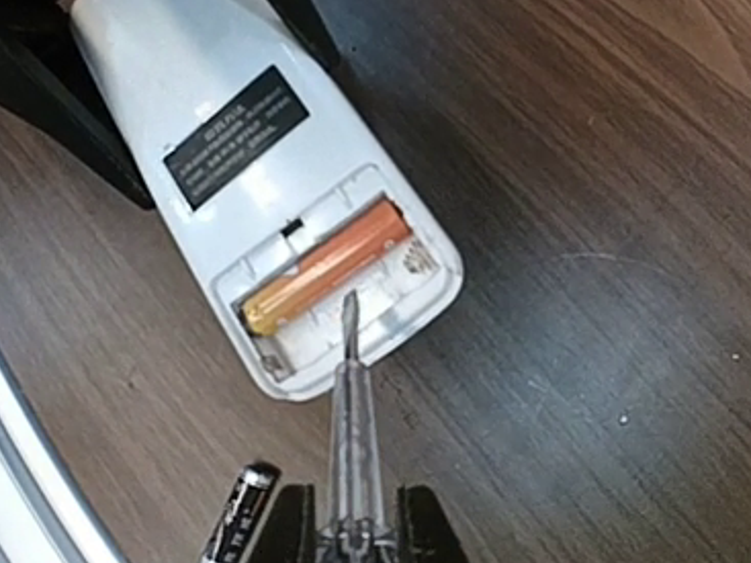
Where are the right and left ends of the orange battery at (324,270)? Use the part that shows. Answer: (400,215) and (246,325)
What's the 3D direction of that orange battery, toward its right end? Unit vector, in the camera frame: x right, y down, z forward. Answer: [0.80, -0.56, -0.23]
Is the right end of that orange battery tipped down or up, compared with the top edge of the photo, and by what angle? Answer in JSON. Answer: {"direction": "up", "degrees": 36}
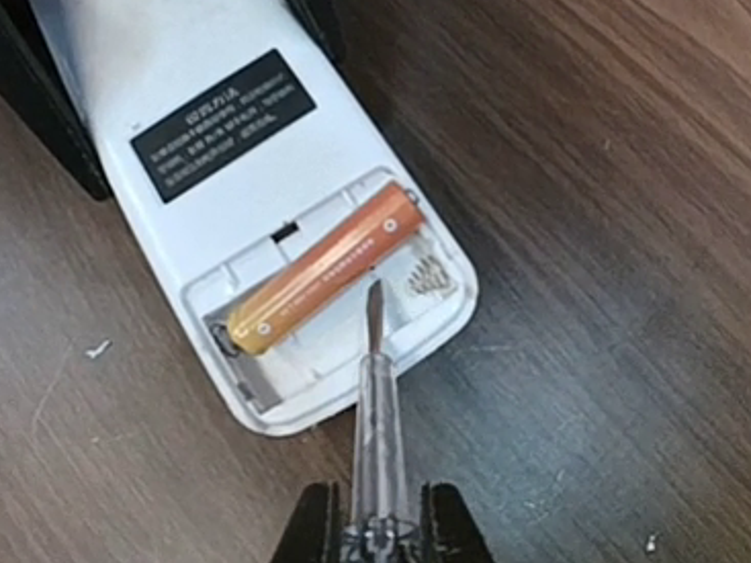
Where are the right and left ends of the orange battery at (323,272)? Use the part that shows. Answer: (411,199) and (235,344)
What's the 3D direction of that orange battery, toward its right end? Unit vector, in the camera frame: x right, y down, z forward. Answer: [0.77, -0.64, -0.01]
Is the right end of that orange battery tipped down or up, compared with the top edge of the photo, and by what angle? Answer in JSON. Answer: {"direction": "up", "degrees": 39}
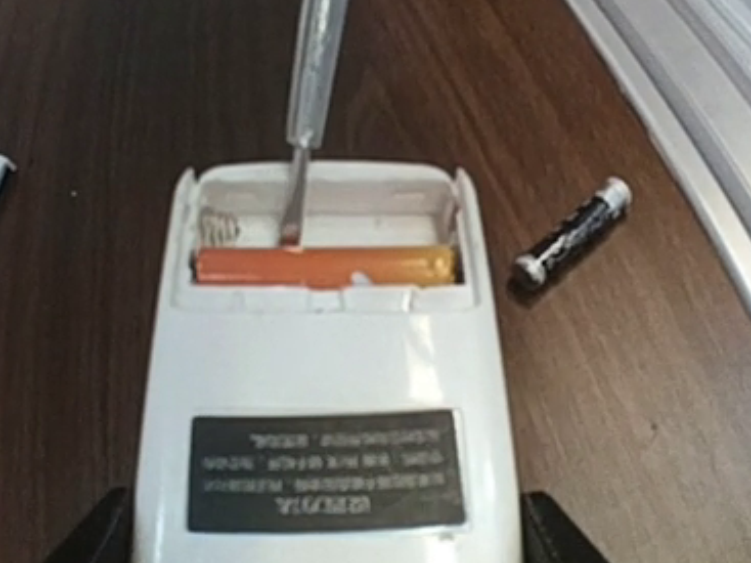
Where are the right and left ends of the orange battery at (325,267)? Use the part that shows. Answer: (455,264) and (195,268)
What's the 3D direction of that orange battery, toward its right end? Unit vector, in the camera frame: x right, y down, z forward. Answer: [1.00, -0.02, 0.09]
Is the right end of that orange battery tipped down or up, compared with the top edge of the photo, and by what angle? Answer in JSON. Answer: {"direction": "up", "degrees": 1}
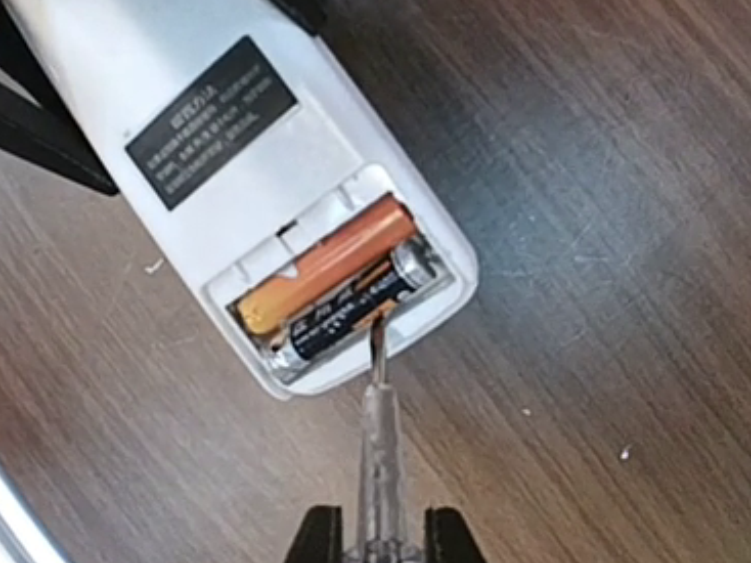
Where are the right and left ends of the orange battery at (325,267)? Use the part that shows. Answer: (406,210) and (243,324)
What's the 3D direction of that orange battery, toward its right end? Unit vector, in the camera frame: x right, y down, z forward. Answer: [0.78, -0.52, -0.36]
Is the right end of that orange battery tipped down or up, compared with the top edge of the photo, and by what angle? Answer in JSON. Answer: {"direction": "up", "degrees": 35}
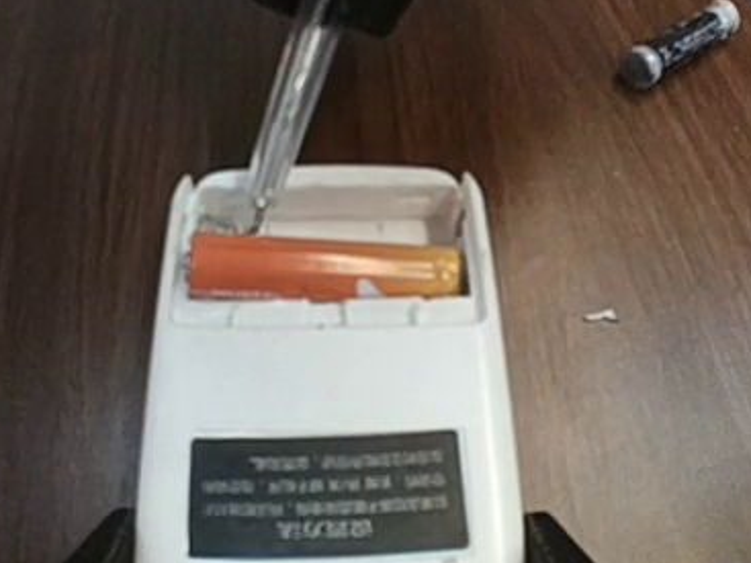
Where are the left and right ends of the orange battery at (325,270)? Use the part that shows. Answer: (189,268) and (461,271)
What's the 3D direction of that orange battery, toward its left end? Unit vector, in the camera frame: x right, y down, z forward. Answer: [-0.98, -0.01, -0.20]
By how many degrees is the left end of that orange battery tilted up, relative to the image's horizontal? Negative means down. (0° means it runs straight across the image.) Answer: 1
